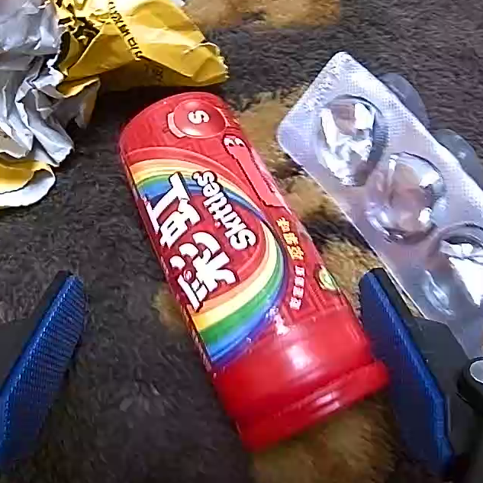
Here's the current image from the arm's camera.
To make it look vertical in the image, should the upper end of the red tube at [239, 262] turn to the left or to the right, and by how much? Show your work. Ends: upper [161, 100]; lower [318, 422]
Result: turn it 26 degrees right
